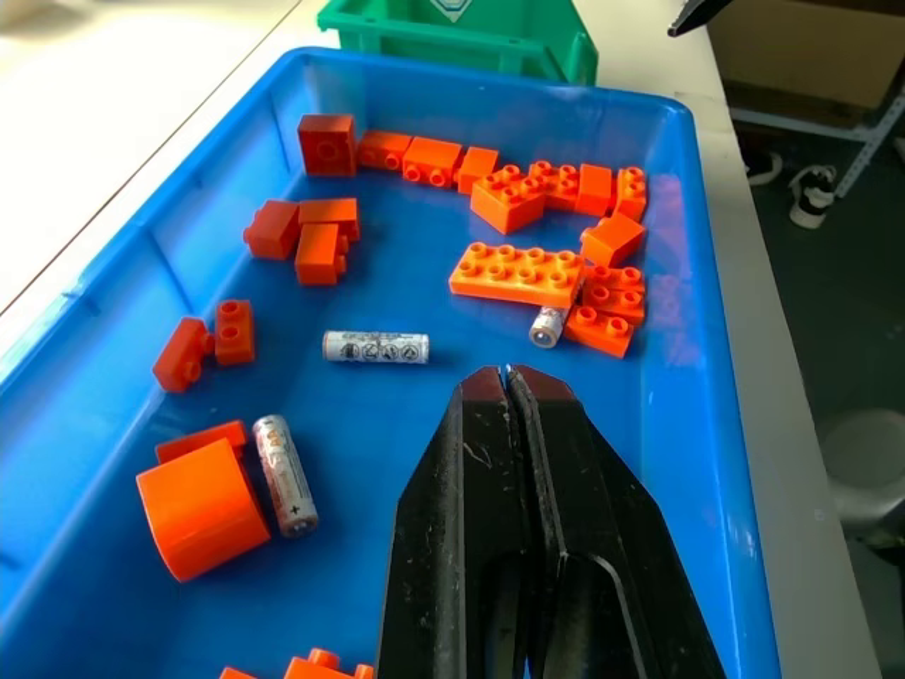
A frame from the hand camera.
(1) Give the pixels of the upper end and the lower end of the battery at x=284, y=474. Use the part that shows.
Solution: x=265, y=416 and x=303, y=534
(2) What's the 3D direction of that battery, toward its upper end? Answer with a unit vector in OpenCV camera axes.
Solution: x=-0.43, y=-0.74, z=0.51
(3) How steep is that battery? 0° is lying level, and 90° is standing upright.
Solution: 4°
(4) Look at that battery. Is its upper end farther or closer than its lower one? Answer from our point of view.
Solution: Farther
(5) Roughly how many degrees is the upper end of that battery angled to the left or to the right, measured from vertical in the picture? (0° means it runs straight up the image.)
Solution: 18° left
